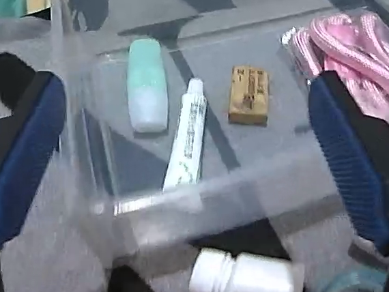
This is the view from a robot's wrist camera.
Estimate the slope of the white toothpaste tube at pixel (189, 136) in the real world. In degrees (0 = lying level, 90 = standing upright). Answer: 2°
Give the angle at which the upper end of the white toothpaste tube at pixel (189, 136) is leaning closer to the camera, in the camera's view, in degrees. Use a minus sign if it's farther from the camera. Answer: -30
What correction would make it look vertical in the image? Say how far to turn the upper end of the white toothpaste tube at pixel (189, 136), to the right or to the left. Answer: turn it to the left by 8°
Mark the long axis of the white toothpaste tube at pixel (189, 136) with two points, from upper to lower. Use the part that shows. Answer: (198, 78) and (181, 193)
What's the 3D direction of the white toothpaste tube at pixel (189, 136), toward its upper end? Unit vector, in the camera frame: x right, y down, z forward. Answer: x=0.12, y=-0.87, z=0.48
